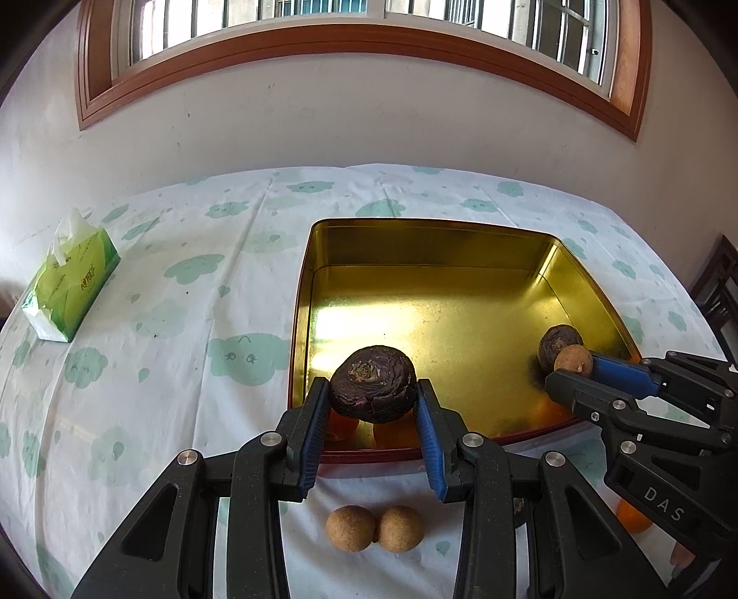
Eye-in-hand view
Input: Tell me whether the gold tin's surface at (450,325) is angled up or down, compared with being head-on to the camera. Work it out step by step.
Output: Normal (right, down, forward): [0.05, -0.69, -0.72]
Result: Up
